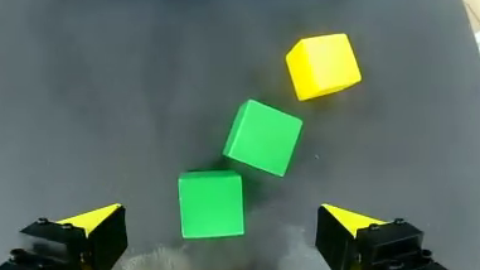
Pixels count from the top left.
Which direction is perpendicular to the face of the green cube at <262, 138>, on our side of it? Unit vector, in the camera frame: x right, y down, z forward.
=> [0.10, 0.03, -0.99]
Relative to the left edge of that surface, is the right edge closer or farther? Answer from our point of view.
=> Farther
